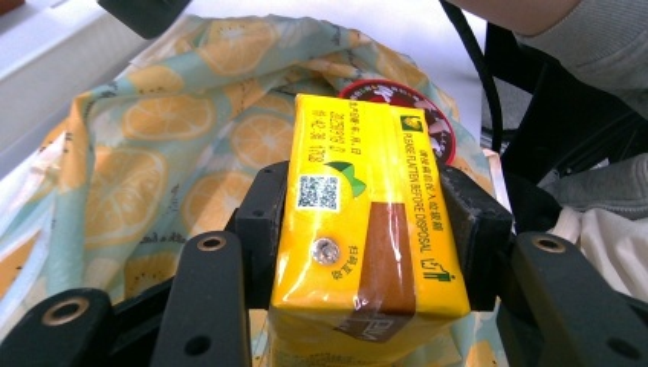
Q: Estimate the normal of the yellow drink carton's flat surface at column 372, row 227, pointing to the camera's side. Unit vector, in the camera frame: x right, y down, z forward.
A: (0.10, -0.61, -0.79)
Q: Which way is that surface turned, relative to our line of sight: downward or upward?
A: Upward.
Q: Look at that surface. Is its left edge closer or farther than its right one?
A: Closer.
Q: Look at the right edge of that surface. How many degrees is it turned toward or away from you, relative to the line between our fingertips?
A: 5 degrees away from me.
